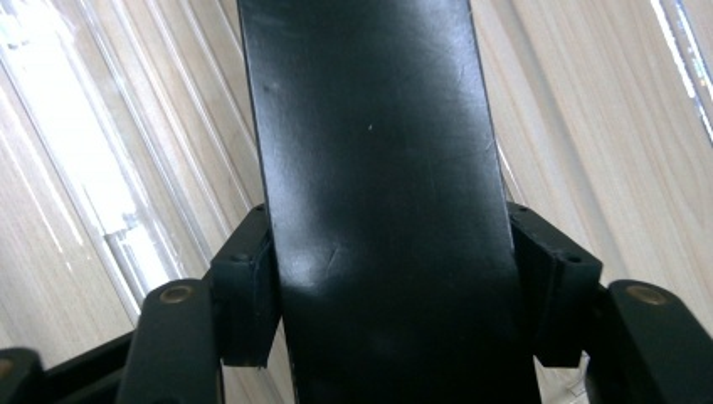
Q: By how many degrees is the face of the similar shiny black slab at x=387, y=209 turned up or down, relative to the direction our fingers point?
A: 24° up
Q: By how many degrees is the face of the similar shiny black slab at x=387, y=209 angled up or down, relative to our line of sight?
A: 5° up
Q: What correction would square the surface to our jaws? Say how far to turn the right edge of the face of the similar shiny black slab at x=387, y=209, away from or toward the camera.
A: 0°
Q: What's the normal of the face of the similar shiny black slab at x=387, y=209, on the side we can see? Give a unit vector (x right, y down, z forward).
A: x=0.02, y=-0.10, z=-0.99
